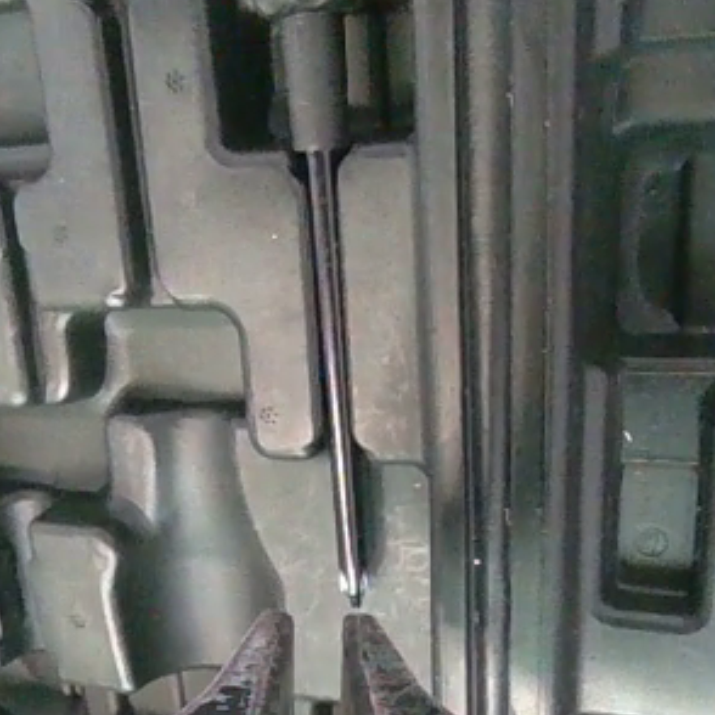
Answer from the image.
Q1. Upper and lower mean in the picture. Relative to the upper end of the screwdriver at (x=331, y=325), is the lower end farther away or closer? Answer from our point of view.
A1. farther away

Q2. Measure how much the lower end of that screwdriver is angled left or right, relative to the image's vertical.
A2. 5° right

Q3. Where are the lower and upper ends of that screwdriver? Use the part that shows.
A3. (x=354, y=606) and (x=305, y=10)

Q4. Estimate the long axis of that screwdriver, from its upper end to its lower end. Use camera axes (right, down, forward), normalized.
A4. [0.07, 0.97, 0.23]

